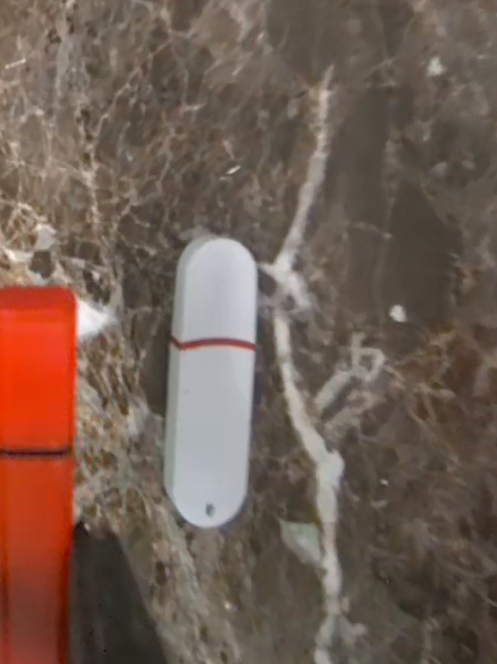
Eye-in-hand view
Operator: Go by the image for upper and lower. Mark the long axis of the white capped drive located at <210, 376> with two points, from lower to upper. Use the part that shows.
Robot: <200, 528> and <219, 236>
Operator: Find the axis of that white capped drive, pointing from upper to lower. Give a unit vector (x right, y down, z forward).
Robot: x=-0.10, y=0.97, z=0.22
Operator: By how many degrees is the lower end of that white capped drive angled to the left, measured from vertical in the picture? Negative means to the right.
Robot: 4
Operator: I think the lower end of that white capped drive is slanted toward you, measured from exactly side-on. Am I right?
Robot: no
